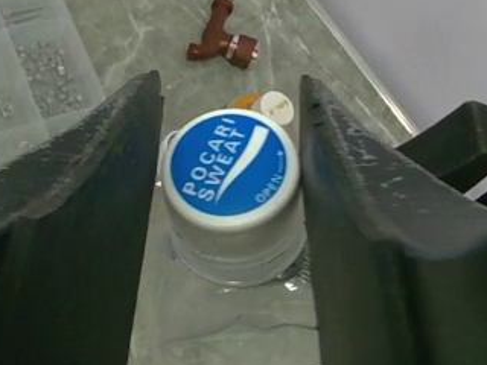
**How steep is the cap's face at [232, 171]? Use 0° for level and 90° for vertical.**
32°

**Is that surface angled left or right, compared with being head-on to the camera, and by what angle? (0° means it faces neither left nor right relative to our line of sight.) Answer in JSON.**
{"direction": "left", "degrees": 8}

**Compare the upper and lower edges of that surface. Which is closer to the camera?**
lower

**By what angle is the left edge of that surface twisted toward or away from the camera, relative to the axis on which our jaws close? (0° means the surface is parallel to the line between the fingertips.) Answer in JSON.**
{"direction": "away", "degrees": 6}

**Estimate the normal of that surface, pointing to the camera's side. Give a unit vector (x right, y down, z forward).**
x=-0.11, y=-0.41, z=-0.91

